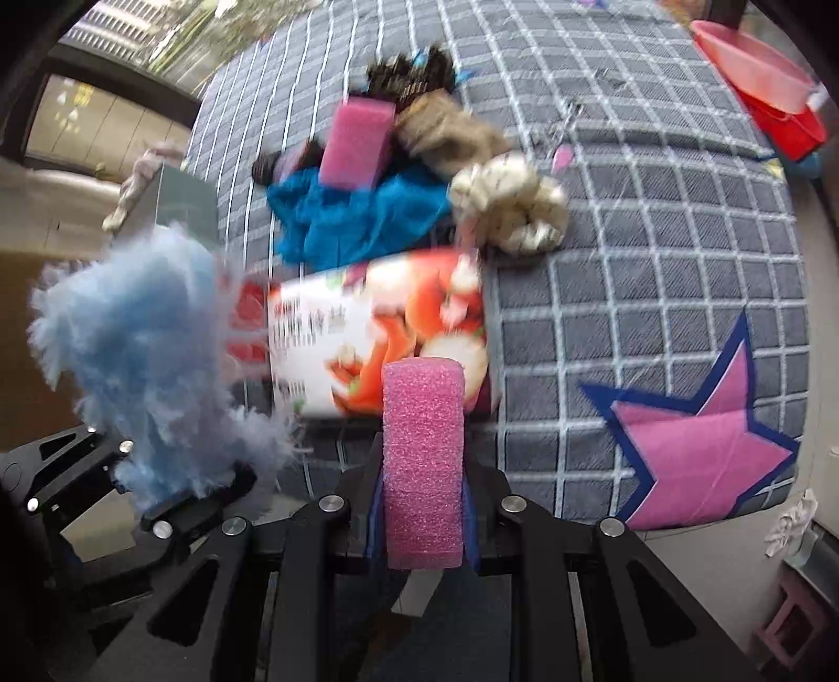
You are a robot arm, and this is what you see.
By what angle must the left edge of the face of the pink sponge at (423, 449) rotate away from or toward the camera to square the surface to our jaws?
Turn it toward the camera by 4°.
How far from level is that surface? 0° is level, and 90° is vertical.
15°.
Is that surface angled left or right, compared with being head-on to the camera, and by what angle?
Left by 4°.
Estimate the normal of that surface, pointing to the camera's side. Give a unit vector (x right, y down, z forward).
(-0.09, -0.10, -0.99)
